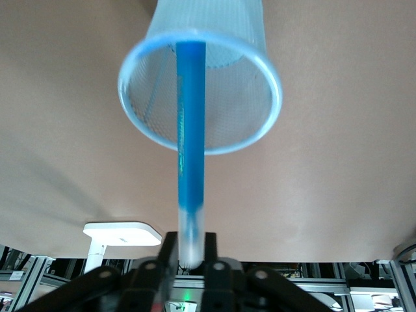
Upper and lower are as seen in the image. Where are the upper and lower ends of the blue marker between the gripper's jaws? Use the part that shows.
(190,41) and (191,268)
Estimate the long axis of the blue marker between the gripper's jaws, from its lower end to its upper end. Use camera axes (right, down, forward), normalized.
x=0.02, y=-0.95, z=-0.31
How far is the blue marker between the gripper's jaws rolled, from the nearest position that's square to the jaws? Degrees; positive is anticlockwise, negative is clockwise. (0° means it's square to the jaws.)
-2
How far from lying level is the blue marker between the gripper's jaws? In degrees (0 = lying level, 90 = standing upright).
36°.
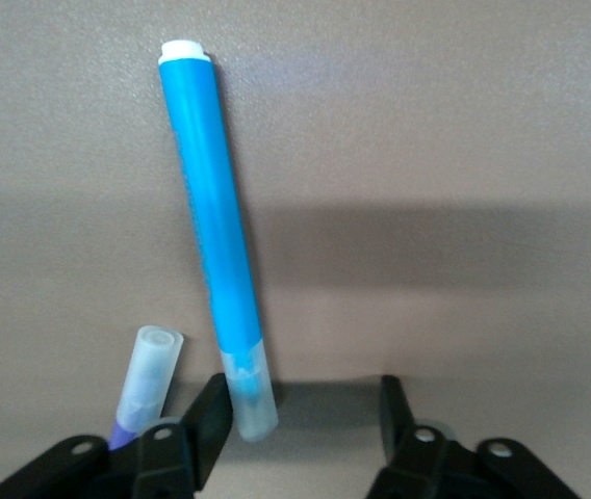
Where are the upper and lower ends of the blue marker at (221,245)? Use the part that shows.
(180,40) and (261,439)
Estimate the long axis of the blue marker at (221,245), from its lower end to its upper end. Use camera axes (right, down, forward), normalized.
x=-0.16, y=-0.97, z=-0.18
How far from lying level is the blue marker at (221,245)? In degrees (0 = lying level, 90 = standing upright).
1°.
